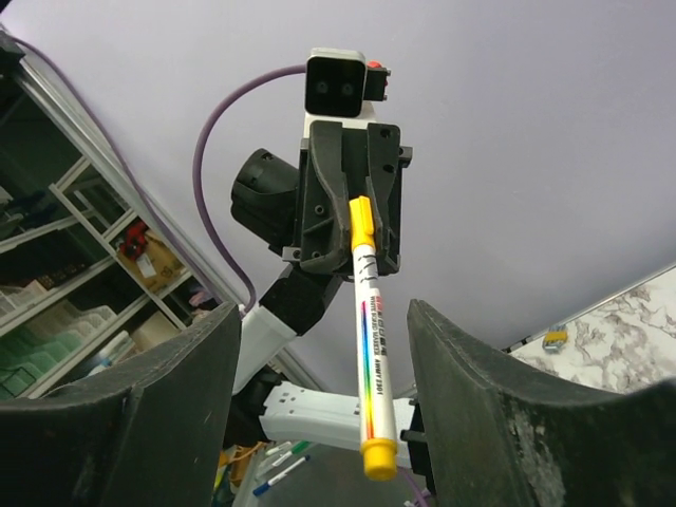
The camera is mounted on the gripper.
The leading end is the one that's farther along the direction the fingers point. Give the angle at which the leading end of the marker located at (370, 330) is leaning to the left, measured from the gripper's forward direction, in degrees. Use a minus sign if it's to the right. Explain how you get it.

Ends: upper (359, 196); lower (381, 480)
Axis, lower to upper (right, down, forward): x=0.00, y=-0.61, z=0.79
Fingers: x=0.00, y=-0.76, z=0.65
Result: 0

